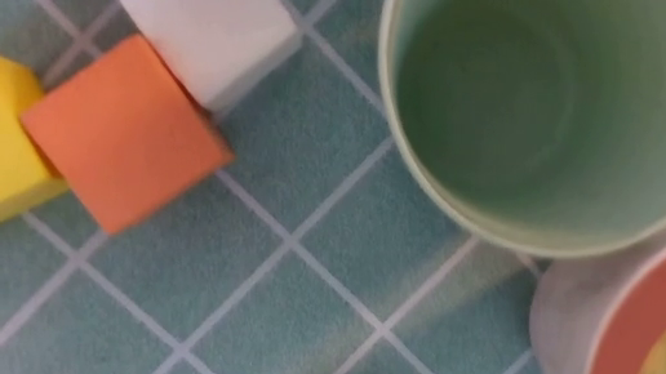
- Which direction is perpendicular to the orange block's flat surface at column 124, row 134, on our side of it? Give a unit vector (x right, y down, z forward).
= x=0.02, y=-0.02, z=-1.00
